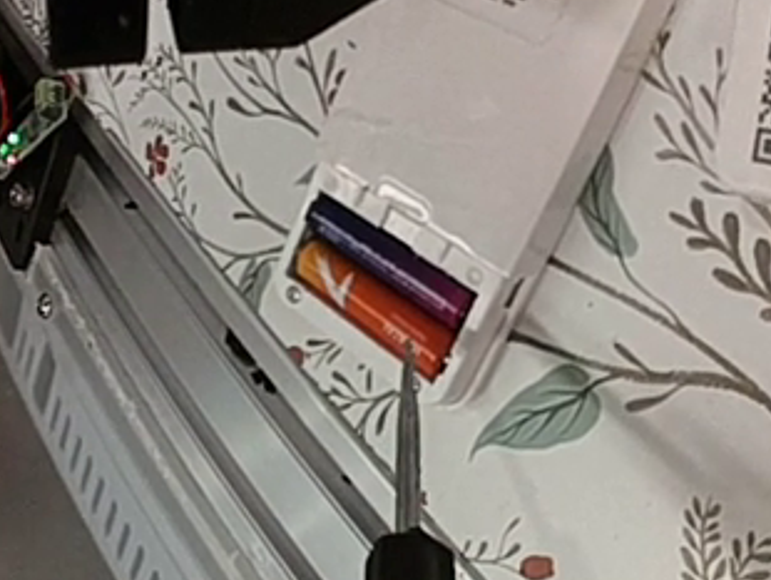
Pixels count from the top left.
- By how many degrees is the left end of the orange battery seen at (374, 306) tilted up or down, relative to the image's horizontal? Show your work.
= Ends: left (297, 254); right (451, 357)
Result: 34 deg up
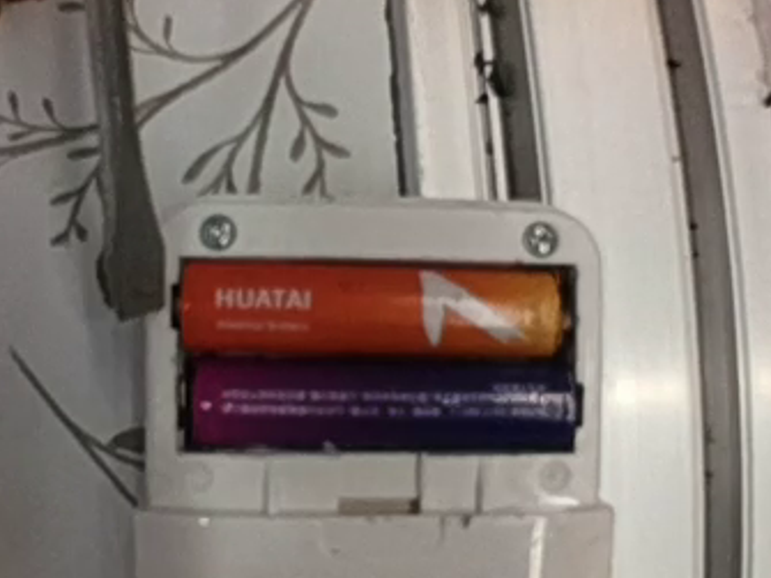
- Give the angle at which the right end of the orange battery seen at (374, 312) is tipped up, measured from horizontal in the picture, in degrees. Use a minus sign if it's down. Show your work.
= Ends: right (567, 317); left (180, 307)
Result: -1
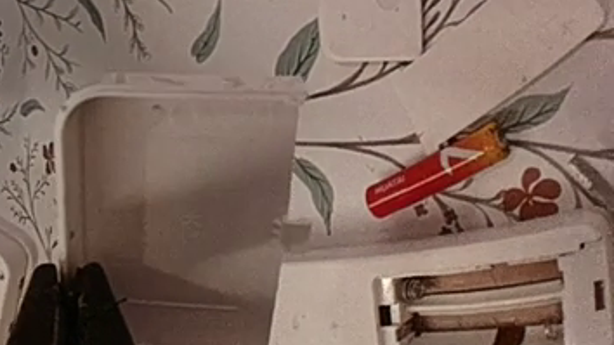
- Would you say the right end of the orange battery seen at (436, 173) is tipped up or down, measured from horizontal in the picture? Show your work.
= Ends: right (502, 138); left (368, 206)
Result: Up
